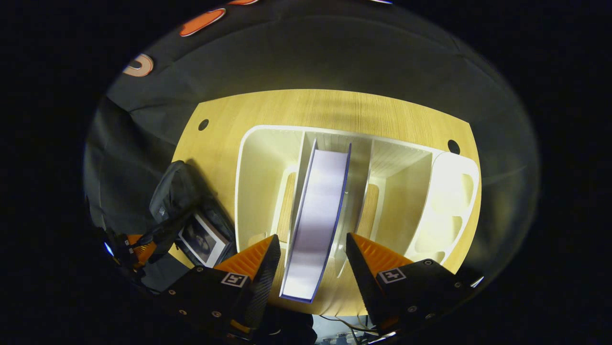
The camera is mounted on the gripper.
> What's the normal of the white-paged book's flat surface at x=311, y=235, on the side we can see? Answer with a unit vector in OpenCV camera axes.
x=-0.15, y=-0.23, z=-0.96
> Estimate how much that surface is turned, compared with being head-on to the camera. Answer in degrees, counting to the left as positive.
6
